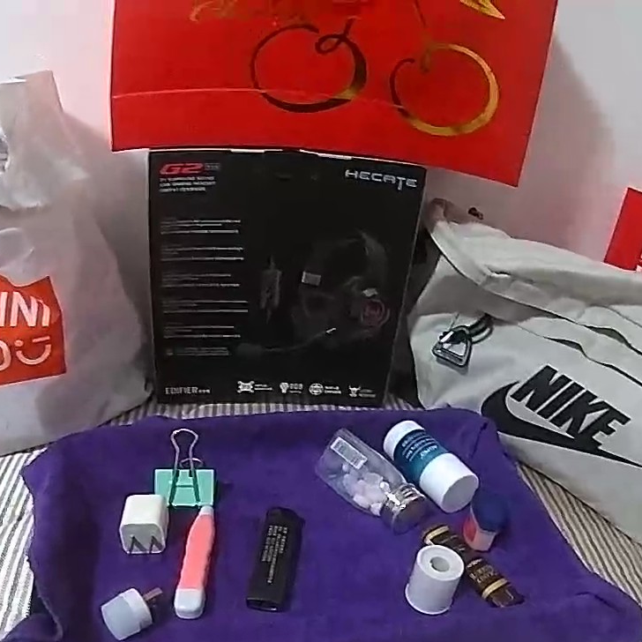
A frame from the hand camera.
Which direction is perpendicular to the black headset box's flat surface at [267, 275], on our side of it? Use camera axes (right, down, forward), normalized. x=0.12, y=0.37, z=-0.92
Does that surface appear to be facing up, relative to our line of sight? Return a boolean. false
